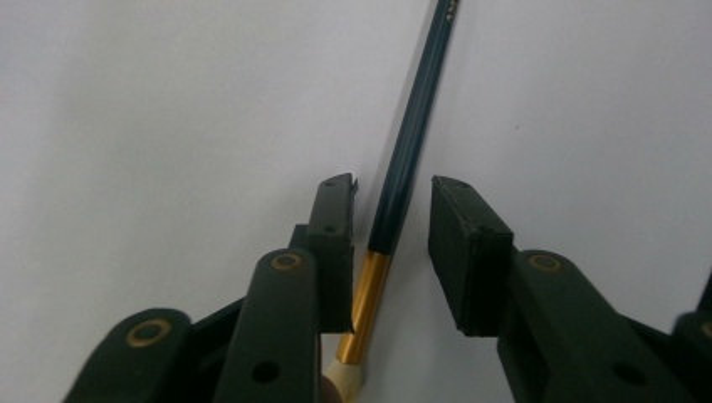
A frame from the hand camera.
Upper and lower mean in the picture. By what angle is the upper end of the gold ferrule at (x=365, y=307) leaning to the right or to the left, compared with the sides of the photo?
13° right
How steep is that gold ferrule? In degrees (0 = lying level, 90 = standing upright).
0°
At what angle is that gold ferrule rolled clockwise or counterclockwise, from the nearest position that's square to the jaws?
14° CW
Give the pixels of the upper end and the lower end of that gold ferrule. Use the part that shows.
(x=378, y=253) and (x=351, y=365)
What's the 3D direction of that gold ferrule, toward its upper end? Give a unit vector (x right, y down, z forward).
[0.23, -0.97, -0.02]
